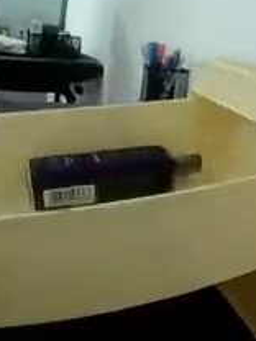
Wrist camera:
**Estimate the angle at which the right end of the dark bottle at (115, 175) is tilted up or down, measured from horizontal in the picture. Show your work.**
Ends: right (201, 161); left (29, 187)
Result: up by 9 deg

